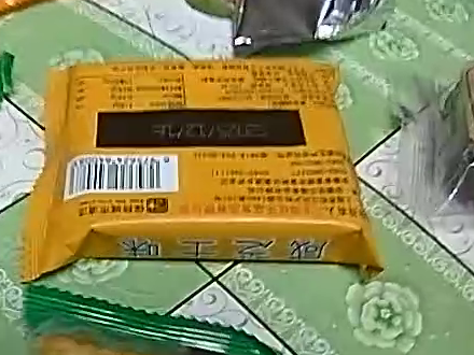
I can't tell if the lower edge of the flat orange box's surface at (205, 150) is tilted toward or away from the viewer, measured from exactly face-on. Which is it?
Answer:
toward
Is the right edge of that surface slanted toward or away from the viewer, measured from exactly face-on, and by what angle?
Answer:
2° away
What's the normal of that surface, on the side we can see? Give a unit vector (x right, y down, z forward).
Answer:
[0.07, -0.68, -0.73]
